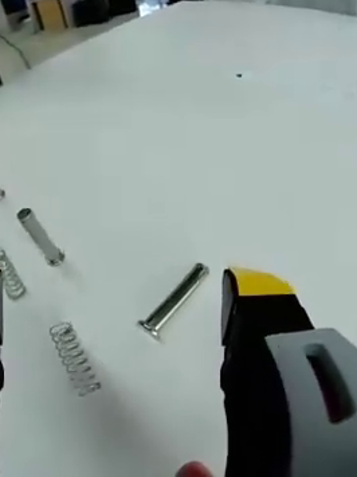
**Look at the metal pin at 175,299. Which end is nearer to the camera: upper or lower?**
The lower end.

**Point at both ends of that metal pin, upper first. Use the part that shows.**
204,265 and 145,331

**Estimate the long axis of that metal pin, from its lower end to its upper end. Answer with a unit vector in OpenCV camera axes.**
(0.60, -0.67, 0.44)

